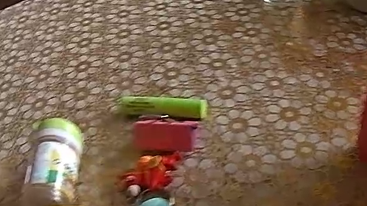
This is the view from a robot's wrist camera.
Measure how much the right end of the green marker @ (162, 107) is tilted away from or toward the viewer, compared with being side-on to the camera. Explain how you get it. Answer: Ends: right (207, 110); left (117, 103)
Axis, left to right (right, down, forward): (0.97, 0.07, -0.21)
Result: 15 degrees toward.
